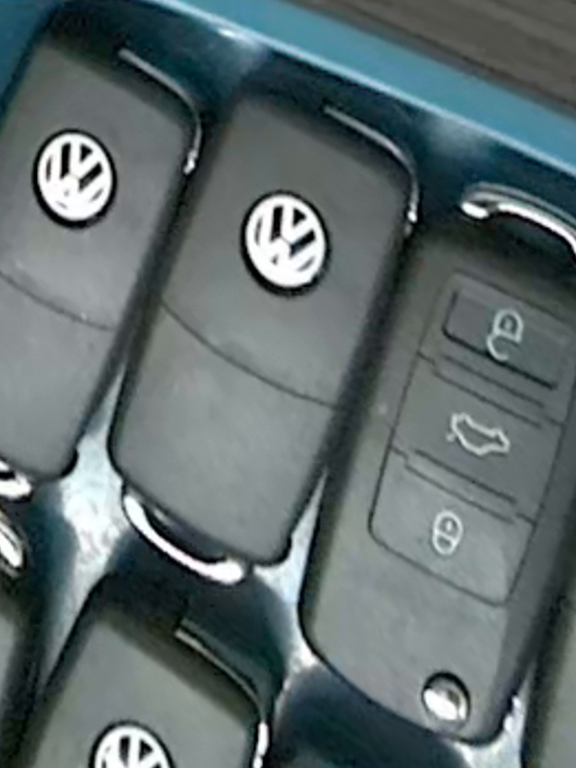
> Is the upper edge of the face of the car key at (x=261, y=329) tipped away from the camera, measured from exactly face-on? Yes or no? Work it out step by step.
Normal (right, down, forward): [0.02, 0.47, -0.88]
Result: no
